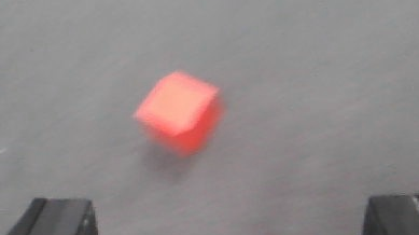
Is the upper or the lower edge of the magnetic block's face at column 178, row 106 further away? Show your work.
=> Normal (right, down, forward): (-0.10, -0.48, -0.87)
Result: the upper edge
